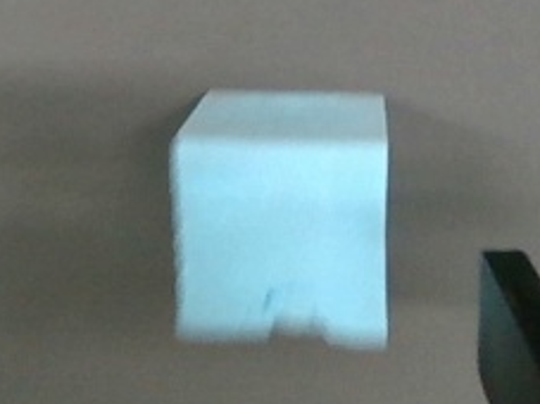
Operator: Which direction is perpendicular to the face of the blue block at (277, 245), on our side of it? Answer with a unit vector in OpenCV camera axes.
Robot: x=-0.09, y=0.35, z=-0.93
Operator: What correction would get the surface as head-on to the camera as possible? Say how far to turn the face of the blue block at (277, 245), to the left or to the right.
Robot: turn it to the right by 5°
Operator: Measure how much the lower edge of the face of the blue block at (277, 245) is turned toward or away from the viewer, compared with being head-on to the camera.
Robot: away from the viewer by 23°
